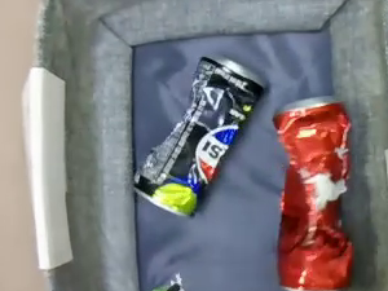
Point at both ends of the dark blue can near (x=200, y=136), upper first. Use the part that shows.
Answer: (x=243, y=66) and (x=159, y=207)
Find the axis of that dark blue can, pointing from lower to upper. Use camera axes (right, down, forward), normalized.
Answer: x=0.51, y=-0.86, z=-0.01
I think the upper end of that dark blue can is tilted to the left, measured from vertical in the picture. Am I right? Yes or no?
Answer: no
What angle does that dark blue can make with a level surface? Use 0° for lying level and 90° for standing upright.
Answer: 2°
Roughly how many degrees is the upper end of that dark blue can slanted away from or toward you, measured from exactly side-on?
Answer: away by 1°
